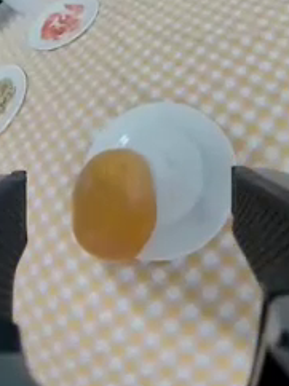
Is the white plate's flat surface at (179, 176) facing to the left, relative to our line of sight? Yes.
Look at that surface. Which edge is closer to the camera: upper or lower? Lower.
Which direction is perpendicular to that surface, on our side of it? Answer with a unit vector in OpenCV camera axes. (-0.29, -0.15, -0.94)
